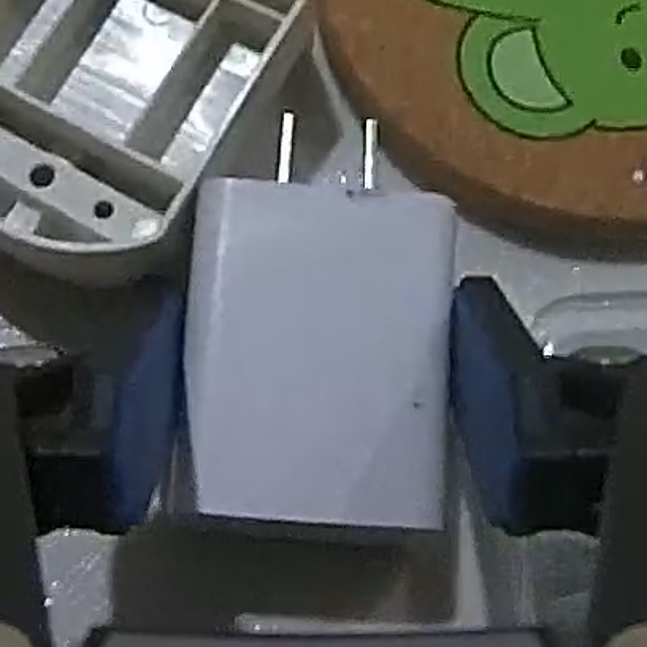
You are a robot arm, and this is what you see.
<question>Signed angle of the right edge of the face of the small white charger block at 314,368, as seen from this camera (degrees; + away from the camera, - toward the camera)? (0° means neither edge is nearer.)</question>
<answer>4</answer>
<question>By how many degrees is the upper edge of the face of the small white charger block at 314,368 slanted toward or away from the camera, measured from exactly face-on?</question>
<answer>Away by 8°.</answer>
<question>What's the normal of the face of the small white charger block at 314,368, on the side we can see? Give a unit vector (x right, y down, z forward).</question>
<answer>x=0.08, y=-0.18, z=-0.98</answer>
